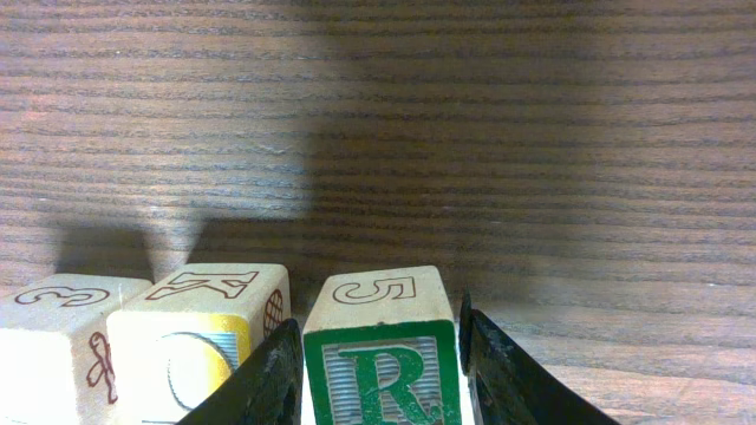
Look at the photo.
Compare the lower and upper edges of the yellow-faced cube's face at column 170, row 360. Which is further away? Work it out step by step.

Normal (right, down, forward): (-0.03, 0.17, -0.99)
Result: lower

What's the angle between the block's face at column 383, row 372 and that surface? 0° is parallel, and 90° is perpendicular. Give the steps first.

Normal (right, down, forward): (0.00, 0.14, -0.99)
Other normal: (-0.03, 0.17, -0.99)
Result: 2°

